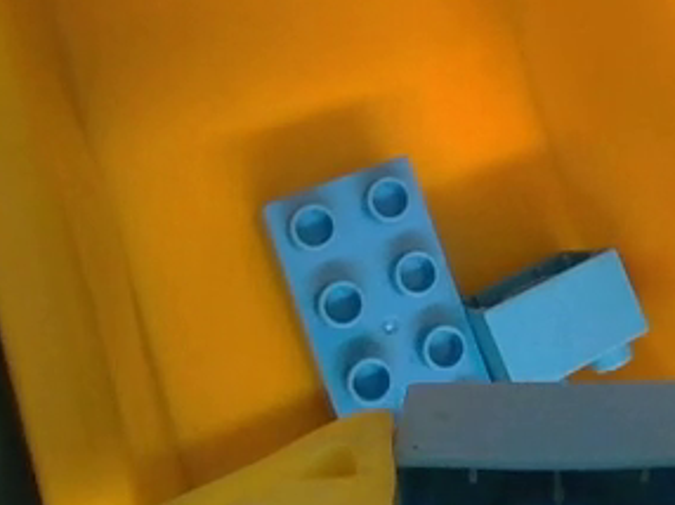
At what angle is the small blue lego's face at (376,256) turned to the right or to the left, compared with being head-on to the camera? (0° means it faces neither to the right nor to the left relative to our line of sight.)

right by 7°

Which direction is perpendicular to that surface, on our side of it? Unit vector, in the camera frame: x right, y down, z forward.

[0.08, -0.09, -0.99]

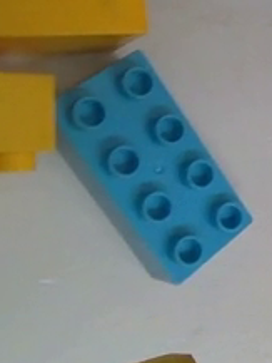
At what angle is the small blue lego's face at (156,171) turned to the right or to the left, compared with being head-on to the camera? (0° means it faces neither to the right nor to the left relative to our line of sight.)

right by 20°

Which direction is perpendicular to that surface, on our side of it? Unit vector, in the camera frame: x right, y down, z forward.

[0.32, 0.01, -0.95]

